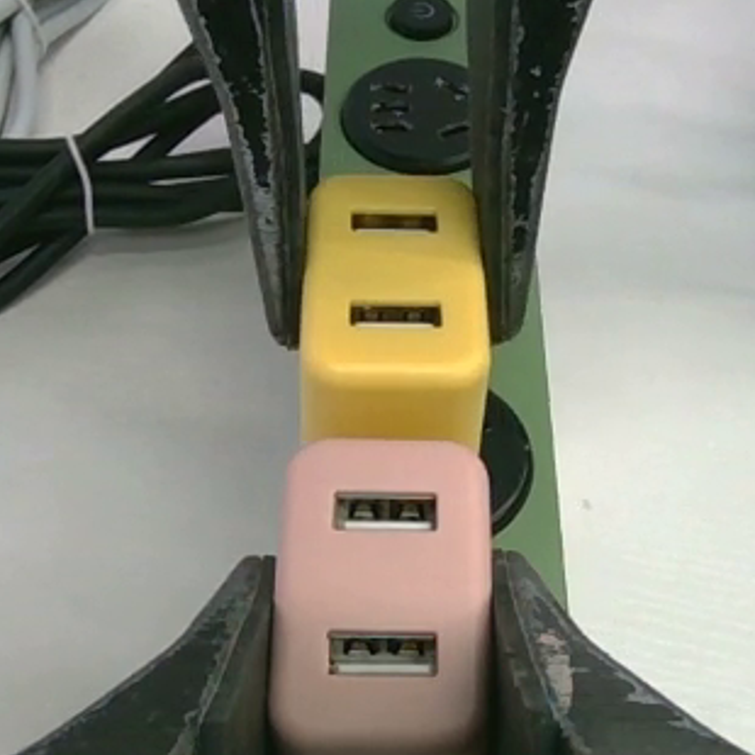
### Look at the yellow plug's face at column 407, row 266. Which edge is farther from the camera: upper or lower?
The upper edge

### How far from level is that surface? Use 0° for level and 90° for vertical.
8°

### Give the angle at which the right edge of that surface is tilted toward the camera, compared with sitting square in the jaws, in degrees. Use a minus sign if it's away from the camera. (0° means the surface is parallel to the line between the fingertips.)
-2

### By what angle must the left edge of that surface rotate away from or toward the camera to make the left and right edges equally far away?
Turn it away from the camera by 3°

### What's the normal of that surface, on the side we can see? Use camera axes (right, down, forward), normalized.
(0.02, -0.57, -0.82)

